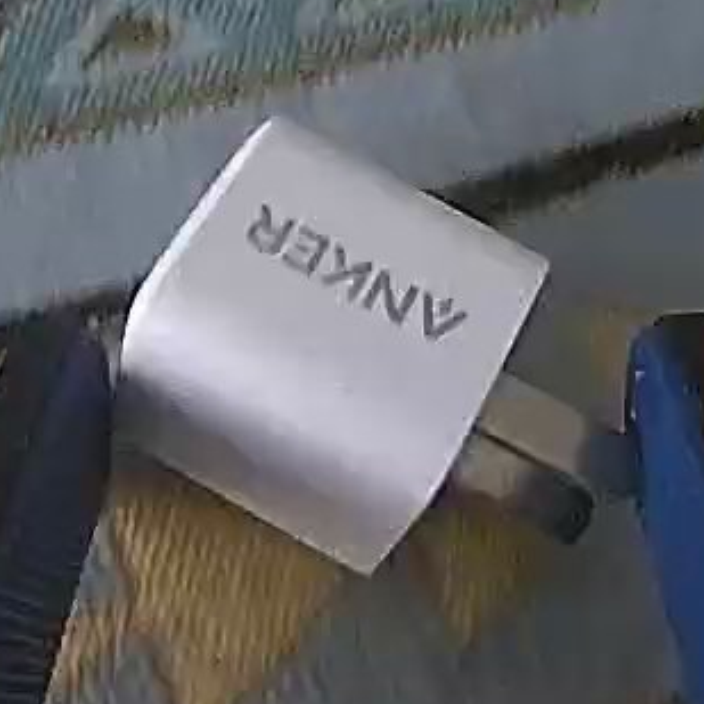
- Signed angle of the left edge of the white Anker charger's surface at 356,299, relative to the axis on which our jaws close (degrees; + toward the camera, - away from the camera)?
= 8
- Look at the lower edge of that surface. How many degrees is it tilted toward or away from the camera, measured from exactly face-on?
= toward the camera by 24°
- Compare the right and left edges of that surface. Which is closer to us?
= the left edge
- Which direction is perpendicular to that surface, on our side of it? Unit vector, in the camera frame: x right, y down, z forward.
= x=0.15, y=-0.38, z=-0.91
